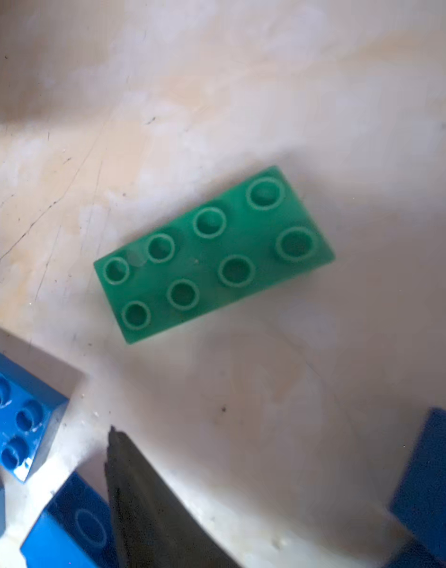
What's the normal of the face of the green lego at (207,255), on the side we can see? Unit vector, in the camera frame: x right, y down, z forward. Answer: x=0.08, y=-0.07, z=-0.99
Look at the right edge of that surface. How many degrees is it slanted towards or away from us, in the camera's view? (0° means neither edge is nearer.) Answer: away by 3°
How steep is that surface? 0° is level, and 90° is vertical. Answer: 1°
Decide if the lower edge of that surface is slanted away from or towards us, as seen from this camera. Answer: towards
